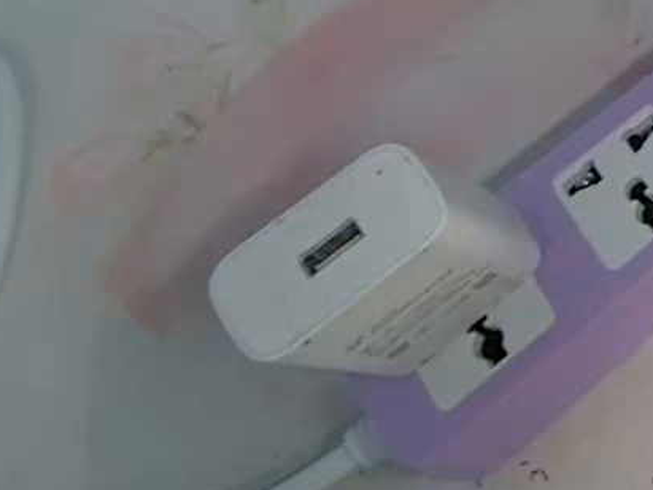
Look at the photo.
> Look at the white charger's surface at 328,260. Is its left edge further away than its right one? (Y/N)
Y
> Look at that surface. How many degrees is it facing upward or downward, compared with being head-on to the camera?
Upward by 7 deg
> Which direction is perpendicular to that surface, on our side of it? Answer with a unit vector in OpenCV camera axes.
(-0.45, -0.12, -0.89)
